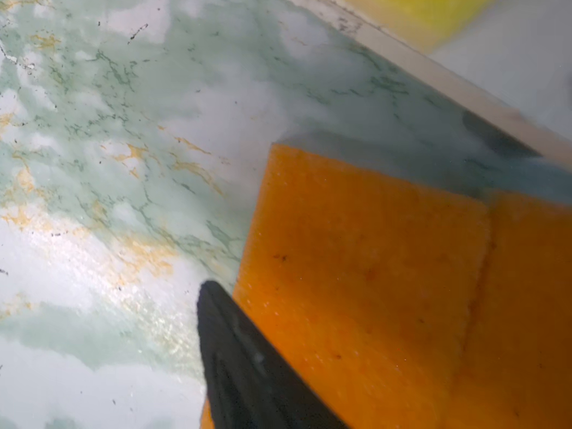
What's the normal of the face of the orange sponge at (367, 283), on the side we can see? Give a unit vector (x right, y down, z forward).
x=0.03, y=0.12, z=-0.99
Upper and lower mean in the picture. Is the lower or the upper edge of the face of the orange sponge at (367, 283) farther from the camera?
lower
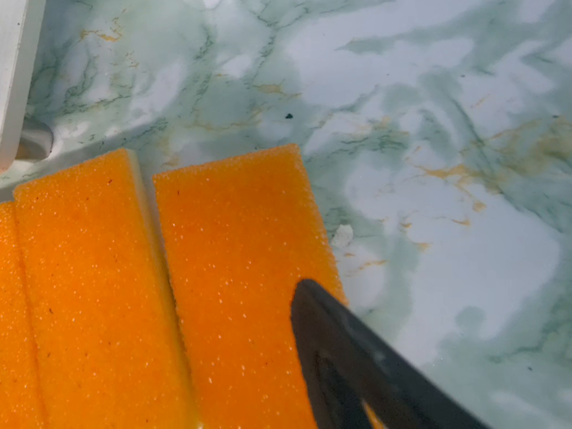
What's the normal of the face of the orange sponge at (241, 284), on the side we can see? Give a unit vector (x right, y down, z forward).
x=0.09, y=0.04, z=-1.00
